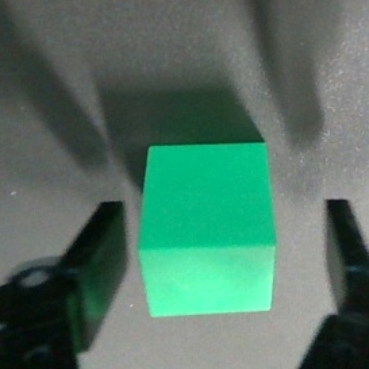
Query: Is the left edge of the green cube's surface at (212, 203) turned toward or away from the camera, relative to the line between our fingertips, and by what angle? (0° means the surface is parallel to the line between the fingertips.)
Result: Toward the camera by 2°
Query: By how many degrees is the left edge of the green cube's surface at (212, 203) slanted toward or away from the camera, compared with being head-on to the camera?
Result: Away from the camera by 3°
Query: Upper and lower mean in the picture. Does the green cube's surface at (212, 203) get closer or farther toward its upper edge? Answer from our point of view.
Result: Farther
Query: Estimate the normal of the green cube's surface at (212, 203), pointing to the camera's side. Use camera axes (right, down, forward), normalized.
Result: (-0.08, -0.58, -0.81)
